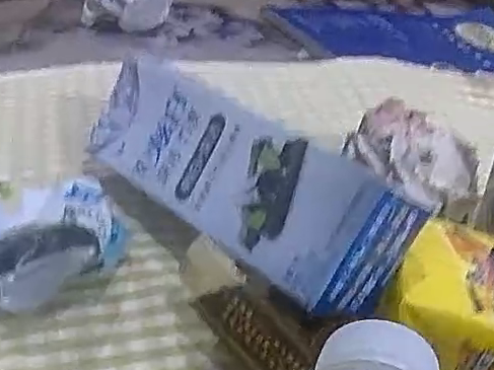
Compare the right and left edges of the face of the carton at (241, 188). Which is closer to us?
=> Right
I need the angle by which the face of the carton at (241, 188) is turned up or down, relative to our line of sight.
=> 17° up
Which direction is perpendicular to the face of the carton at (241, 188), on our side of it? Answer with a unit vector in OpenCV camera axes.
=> [-0.62, -0.23, -0.75]
